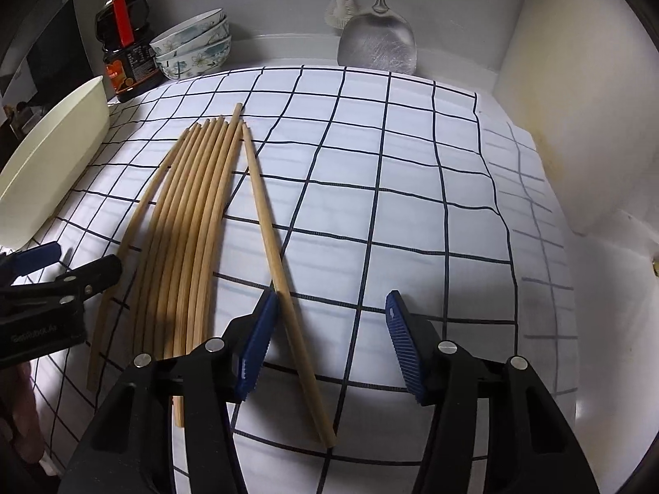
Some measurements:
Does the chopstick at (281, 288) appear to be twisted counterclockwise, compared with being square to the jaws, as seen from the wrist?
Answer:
Yes.
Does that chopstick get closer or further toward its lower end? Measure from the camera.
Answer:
Closer.
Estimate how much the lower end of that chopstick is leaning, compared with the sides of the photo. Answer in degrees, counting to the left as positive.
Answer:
-15
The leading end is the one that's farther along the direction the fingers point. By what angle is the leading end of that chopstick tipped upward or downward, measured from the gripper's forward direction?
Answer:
44 deg upward.
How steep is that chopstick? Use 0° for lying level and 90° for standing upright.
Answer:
0 deg.
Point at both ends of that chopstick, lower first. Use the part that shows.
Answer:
(332, 446) and (247, 123)
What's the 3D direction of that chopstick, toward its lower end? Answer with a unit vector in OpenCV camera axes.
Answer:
[0.31, 0.83, -0.46]
